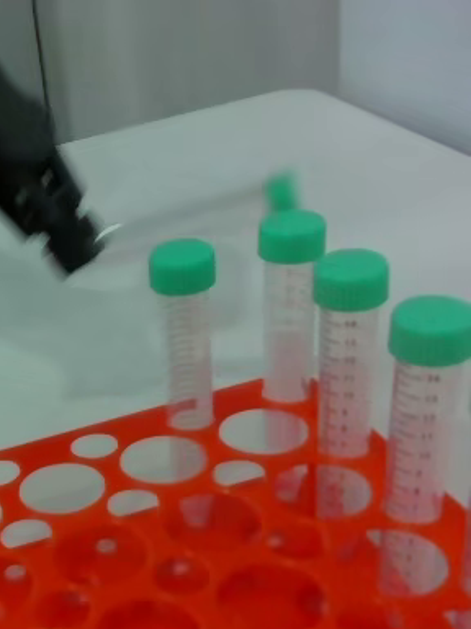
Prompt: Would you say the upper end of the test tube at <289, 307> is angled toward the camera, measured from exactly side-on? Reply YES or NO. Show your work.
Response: Ends: upper <289, 210>; lower <290, 402>
Axis, lower to upper (right, down, forward): [-0.04, -0.85, -0.52]
Result: YES

